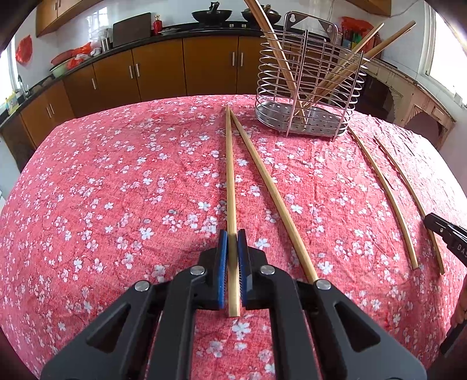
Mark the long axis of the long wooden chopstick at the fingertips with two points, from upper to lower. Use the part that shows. <228, 105> and <235, 316>
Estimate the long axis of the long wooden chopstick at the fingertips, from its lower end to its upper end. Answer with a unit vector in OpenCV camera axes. x=-0.04, y=-0.78, z=0.62
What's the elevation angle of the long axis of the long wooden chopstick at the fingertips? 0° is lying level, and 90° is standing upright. 0 degrees
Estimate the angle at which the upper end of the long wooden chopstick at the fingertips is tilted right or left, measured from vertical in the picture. 2 degrees left
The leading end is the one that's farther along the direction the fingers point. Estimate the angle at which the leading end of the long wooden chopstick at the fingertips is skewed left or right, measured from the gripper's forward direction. 2 degrees left
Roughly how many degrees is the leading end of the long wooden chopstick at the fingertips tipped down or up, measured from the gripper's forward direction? 36 degrees up
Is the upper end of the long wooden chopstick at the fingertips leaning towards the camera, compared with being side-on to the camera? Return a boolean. false
